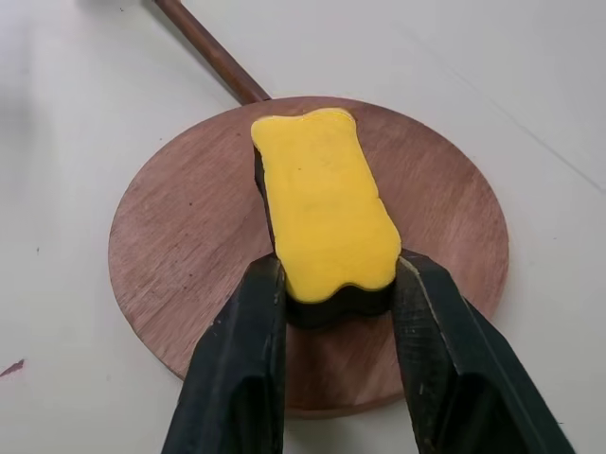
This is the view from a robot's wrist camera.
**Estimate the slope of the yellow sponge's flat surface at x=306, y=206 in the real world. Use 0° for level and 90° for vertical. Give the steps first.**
Normal (right, down, forward): [-0.04, -0.65, -0.76]
Up: [-0.01, -0.61, -0.79]
Result: 3 degrees

